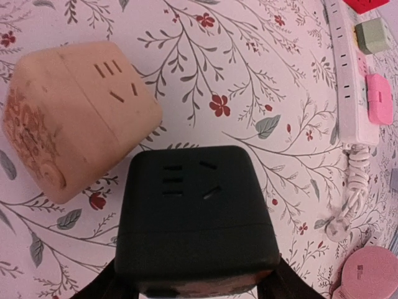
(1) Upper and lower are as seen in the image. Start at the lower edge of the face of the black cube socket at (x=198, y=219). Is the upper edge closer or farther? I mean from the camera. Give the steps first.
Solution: Normal (right, down, forward): [0.04, -0.71, -0.70]
Result: farther
